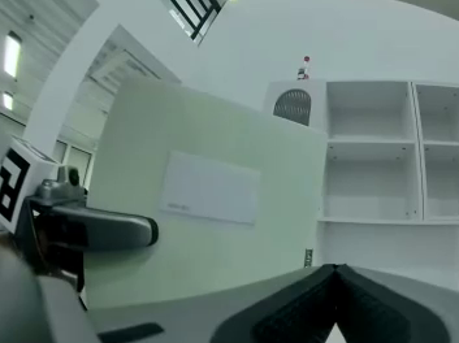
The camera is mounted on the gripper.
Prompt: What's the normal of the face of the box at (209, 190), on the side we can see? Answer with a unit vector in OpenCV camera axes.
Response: [0.08, -0.11, -0.99]

